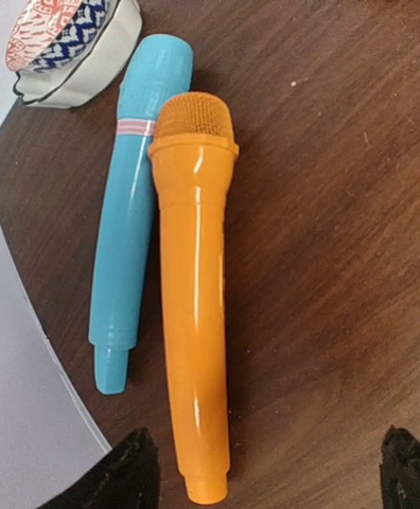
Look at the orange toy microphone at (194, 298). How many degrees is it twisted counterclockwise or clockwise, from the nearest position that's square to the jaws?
1 degree counterclockwise

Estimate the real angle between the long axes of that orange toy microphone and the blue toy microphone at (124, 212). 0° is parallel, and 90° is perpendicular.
10 degrees

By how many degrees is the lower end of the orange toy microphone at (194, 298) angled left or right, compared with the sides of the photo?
2 degrees right

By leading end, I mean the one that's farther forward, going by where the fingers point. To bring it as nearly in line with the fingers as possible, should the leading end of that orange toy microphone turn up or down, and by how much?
turn it 67 degrees down

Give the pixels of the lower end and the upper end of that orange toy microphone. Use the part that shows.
(209, 504) and (195, 92)

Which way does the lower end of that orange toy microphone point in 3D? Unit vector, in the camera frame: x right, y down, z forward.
[0.02, 1.00, -0.01]

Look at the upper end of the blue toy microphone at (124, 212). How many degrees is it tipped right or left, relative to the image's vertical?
7 degrees right

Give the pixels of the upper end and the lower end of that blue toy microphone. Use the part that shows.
(158, 33) and (114, 394)

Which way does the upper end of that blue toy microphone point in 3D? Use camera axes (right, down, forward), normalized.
[0.12, -0.99, -0.11]

